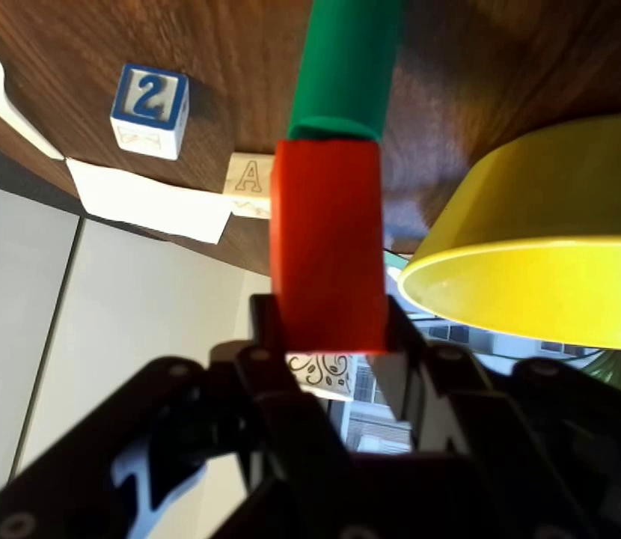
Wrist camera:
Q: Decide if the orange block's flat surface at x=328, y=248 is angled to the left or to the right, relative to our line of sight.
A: right
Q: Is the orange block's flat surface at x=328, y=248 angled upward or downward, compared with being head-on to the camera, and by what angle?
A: up by 13°
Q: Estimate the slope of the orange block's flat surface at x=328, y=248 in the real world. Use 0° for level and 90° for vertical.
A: 88°
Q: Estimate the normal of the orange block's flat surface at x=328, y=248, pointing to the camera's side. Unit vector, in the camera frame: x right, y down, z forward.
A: (0.21, -0.18, -0.96)
